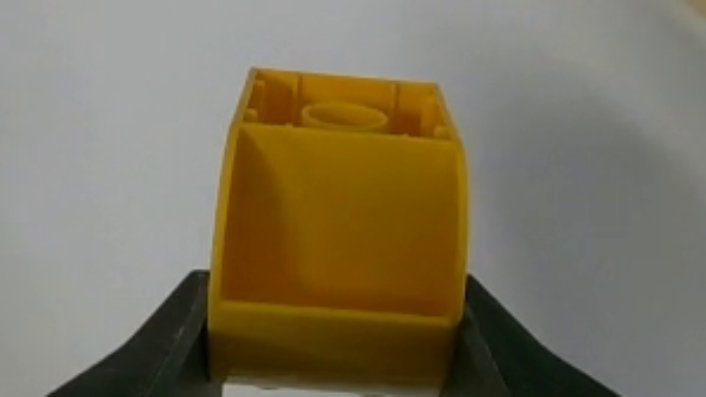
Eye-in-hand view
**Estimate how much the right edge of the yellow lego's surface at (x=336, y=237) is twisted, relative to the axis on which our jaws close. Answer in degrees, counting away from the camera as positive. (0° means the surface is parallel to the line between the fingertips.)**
0

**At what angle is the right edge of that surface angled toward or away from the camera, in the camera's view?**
0 degrees

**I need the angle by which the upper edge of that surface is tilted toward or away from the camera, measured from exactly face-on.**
away from the camera by 3 degrees

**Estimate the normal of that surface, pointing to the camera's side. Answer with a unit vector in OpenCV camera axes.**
(0.02, -0.10, -0.99)

